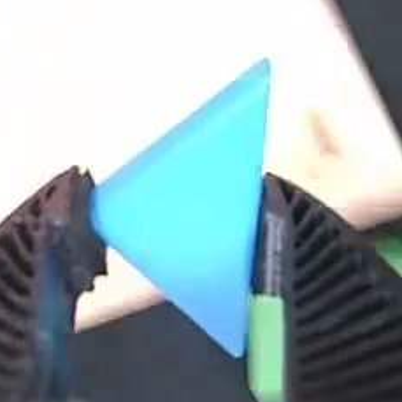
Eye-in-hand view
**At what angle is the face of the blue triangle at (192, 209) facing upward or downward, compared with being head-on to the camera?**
33° down.

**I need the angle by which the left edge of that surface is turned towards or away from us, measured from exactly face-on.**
1° towards.

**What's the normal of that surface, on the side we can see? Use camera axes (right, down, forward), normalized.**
(0.02, 0.54, -0.84)

